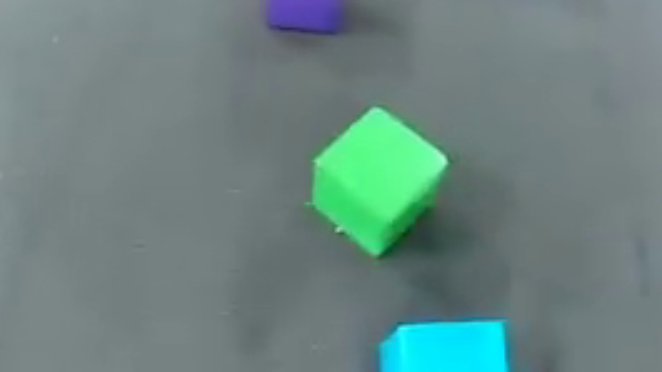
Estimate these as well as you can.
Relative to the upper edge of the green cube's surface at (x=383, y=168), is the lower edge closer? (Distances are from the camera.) yes
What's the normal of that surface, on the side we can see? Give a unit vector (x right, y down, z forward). x=0.06, y=-0.48, z=-0.88
